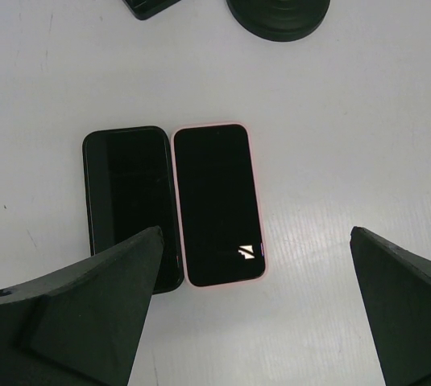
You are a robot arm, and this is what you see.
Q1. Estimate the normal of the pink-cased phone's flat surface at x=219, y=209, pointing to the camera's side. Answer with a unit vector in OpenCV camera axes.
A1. x=-0.01, y=-0.14, z=-0.99

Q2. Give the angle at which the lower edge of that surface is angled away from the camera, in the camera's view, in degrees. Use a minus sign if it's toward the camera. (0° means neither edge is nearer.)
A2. -5

